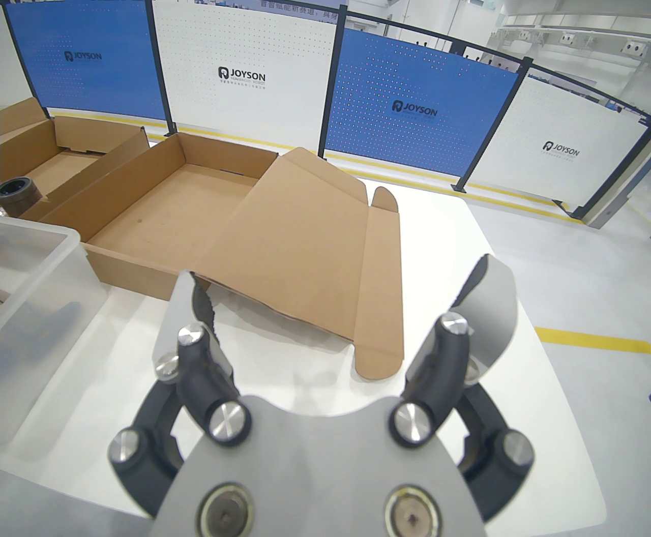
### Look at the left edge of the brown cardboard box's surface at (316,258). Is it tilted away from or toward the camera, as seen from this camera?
toward the camera

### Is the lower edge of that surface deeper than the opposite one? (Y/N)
N

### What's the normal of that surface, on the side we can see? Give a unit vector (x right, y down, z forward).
[0.43, -0.56, -0.71]

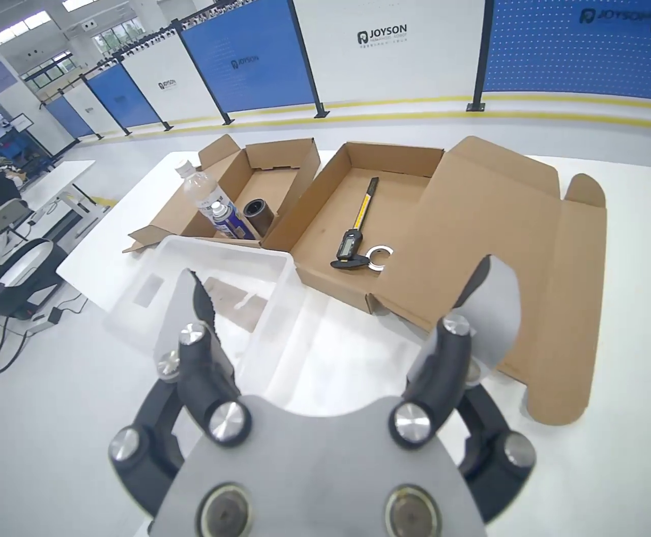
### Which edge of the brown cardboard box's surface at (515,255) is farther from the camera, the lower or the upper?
the upper edge

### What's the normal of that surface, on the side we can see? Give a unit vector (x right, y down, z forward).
[-0.03, -0.42, -0.90]

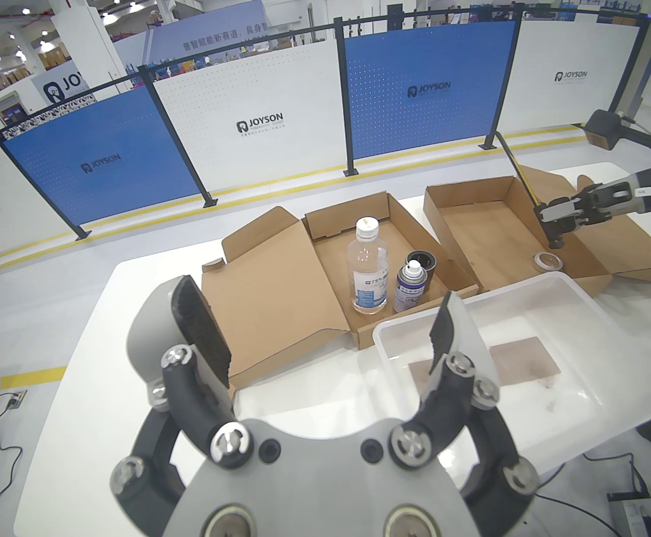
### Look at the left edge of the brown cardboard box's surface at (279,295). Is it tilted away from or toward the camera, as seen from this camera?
away from the camera

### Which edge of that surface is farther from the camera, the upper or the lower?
the upper edge

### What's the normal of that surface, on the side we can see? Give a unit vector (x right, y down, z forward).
[-0.36, -0.59, -0.72]

